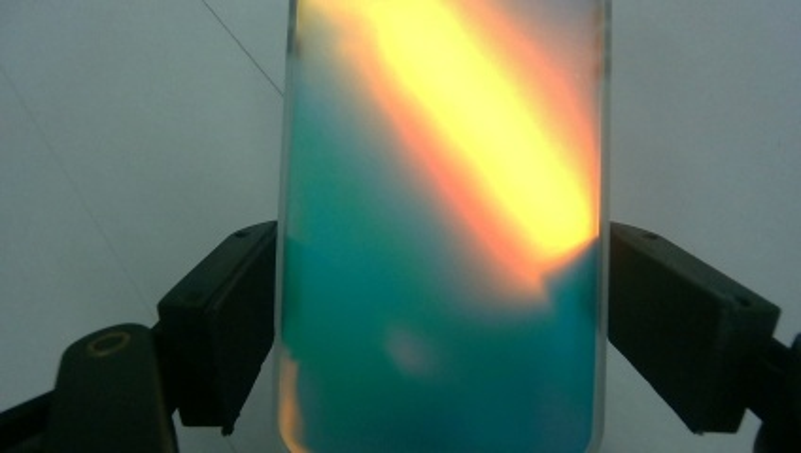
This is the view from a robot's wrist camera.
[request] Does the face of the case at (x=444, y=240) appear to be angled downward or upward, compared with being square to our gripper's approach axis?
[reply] Up
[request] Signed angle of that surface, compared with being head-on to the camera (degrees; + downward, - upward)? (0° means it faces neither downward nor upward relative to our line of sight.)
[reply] -1
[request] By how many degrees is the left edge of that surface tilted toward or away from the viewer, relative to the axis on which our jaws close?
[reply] 1 degree away
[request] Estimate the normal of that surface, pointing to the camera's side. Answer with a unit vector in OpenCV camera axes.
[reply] [0.00, -0.05, -1.00]
